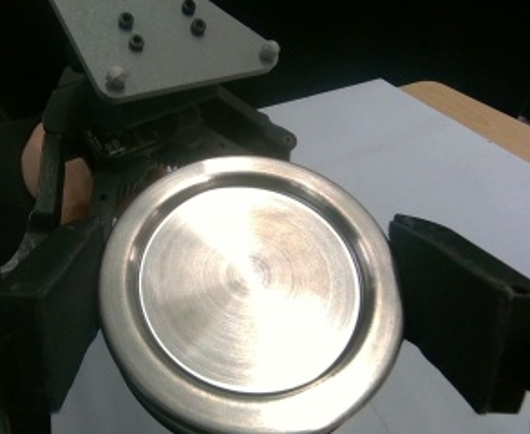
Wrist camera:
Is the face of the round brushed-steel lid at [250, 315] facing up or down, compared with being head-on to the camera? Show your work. Normal (right, down, forward): x=0.10, y=-0.63, z=-0.77
Result: Up.
